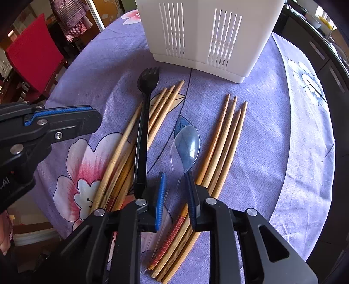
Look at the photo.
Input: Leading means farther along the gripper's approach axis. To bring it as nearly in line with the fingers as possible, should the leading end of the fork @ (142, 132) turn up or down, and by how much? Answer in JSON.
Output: {"turn": "down", "degrees": 61}
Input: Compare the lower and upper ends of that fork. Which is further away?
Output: upper
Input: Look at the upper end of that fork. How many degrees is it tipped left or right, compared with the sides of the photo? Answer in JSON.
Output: {"direction": "right", "degrees": 4}
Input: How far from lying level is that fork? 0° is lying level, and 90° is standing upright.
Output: 0 degrees
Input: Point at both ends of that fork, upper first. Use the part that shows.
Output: (149, 66) and (140, 198)
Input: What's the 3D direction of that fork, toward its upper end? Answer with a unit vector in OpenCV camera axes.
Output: (-0.01, -0.96, 0.27)
